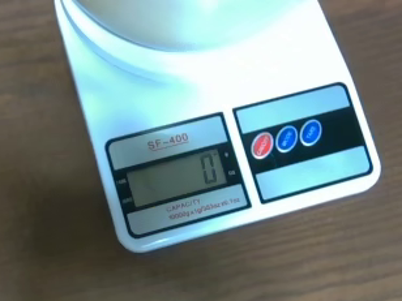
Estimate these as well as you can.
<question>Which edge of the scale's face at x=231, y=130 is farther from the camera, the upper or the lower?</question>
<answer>Upper</answer>
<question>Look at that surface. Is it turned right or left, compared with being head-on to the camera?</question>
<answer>Right</answer>
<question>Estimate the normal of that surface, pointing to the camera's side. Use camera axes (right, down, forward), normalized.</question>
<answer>x=0.18, y=-0.32, z=-0.93</answer>
